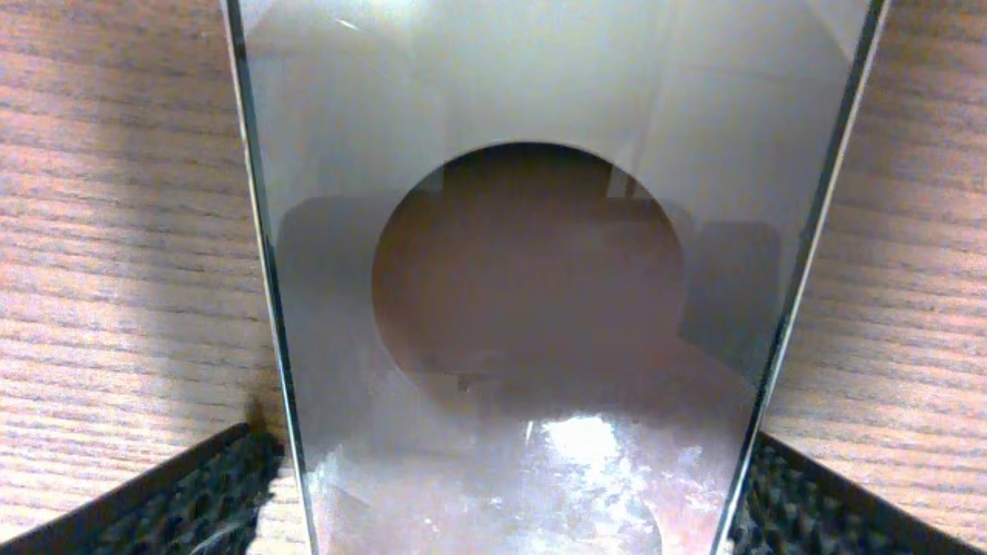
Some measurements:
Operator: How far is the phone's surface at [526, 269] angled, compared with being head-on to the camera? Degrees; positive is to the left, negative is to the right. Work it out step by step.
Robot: Normal (right, down, forward): [0.00, 0.35, -0.94]
Result: -4
